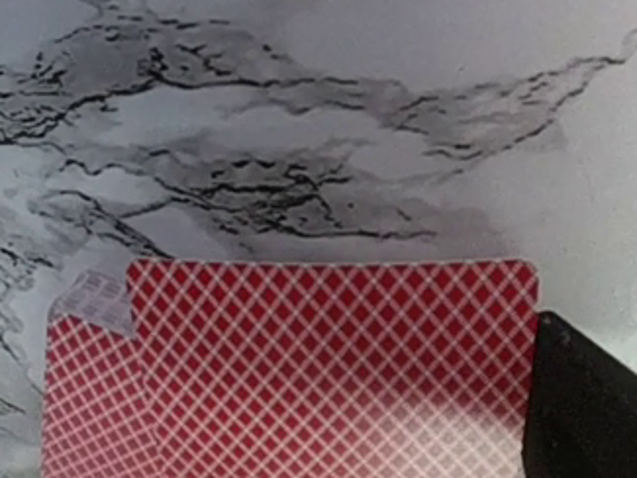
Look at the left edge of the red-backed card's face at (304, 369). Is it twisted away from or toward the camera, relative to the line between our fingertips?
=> Away from the camera
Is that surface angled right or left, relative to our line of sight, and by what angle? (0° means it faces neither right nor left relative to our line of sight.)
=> 14° left
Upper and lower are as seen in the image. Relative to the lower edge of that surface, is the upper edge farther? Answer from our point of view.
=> No
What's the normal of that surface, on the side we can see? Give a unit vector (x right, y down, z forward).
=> x=-0.21, y=0.18, z=-0.96
